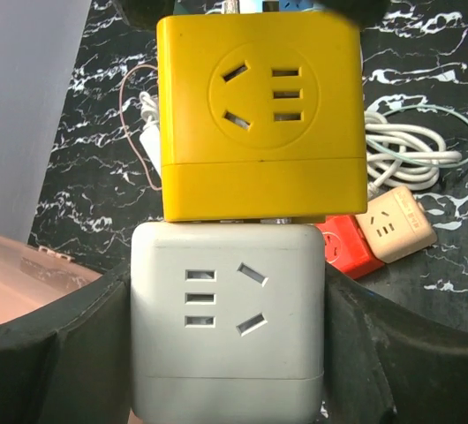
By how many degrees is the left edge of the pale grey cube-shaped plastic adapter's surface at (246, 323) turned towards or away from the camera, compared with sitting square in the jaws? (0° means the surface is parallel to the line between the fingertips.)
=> away by 1 deg
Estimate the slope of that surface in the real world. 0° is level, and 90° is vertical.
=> 30 deg
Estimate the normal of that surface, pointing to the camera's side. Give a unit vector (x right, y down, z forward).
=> [-0.01, -0.05, -1.00]
